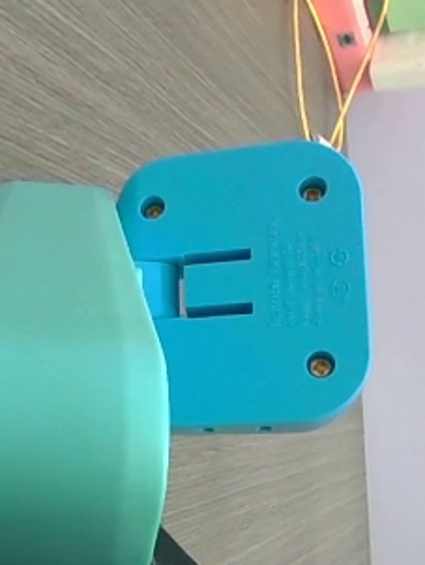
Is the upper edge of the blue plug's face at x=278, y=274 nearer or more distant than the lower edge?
More distant.
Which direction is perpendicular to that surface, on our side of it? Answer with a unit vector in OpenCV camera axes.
[-0.03, -0.33, -0.94]
